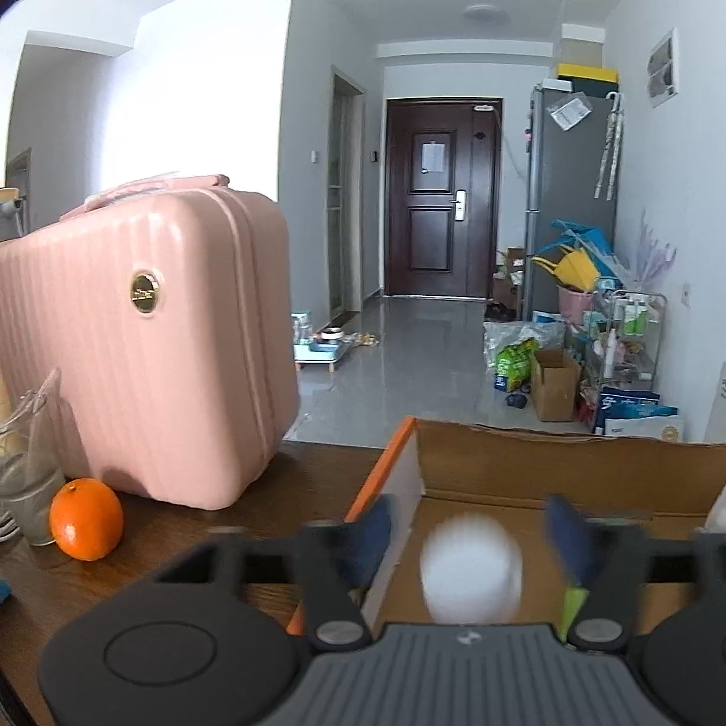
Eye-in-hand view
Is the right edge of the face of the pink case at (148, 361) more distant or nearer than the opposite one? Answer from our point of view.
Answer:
nearer
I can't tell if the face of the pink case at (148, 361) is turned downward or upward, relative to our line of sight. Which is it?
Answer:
downward
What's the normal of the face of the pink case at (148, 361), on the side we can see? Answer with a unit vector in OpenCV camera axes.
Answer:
[-0.21, 0.35, -0.91]
